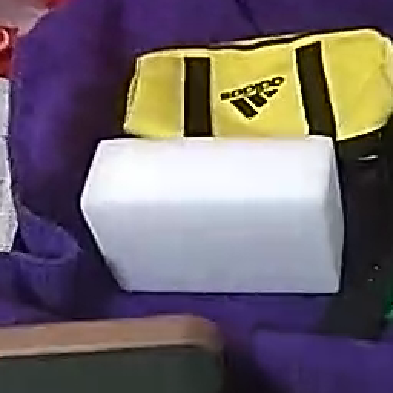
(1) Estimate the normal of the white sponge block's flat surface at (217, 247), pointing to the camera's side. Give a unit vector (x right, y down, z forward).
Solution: x=-0.12, y=0.69, z=-0.72
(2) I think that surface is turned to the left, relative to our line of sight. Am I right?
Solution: Yes
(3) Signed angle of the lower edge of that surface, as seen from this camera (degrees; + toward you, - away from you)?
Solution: -47
